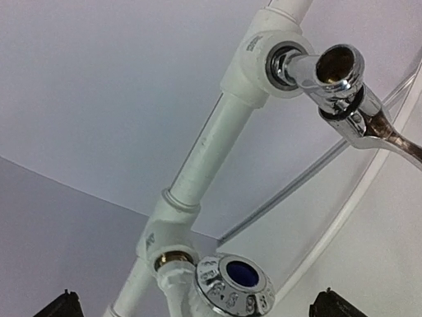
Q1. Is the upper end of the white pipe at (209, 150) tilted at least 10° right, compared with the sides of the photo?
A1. Yes

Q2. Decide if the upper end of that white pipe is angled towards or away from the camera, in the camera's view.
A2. Towards

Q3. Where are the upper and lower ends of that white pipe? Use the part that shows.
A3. (238, 98) and (180, 202)

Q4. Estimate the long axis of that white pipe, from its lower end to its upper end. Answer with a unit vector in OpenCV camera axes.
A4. x=0.47, y=-0.83, z=-0.29

